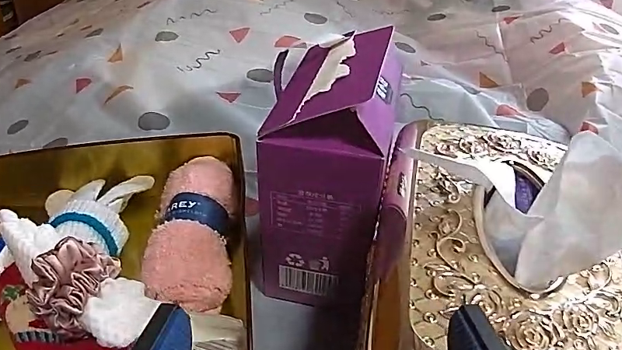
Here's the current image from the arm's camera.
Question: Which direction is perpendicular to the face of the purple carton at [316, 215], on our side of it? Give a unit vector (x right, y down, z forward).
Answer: [-0.20, 0.59, -0.78]

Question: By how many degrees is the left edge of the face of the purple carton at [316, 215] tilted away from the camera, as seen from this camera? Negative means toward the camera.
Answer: 15

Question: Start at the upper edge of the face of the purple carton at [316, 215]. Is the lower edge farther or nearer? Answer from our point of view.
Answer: Farther.

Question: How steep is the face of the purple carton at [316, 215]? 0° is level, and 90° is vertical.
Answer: 90°.

